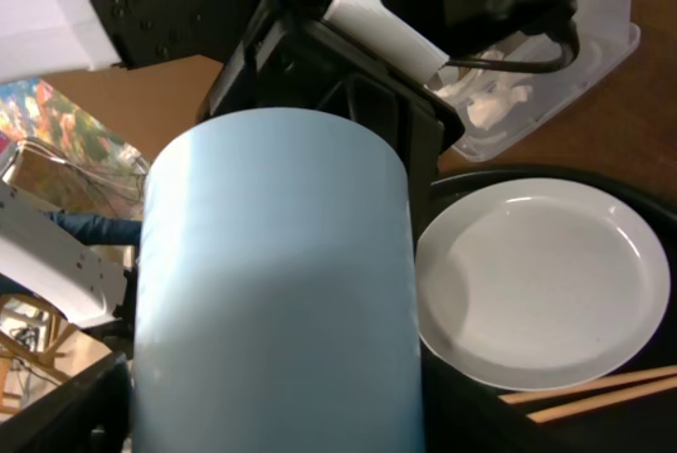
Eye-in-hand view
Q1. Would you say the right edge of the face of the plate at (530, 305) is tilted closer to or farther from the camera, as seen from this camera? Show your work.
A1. Normal (right, down, forward): x=-0.52, y=-0.46, z=-0.72
Result: Closer.

